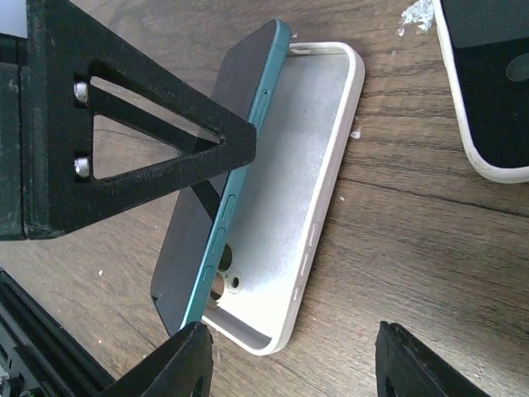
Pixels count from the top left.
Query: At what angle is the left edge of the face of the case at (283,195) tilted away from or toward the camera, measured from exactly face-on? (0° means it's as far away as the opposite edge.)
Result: 37 deg away
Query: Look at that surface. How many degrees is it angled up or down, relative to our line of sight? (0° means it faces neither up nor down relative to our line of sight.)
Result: 10 deg up
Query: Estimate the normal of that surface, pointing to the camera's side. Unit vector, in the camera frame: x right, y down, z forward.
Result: [-0.64, -0.13, -0.76]
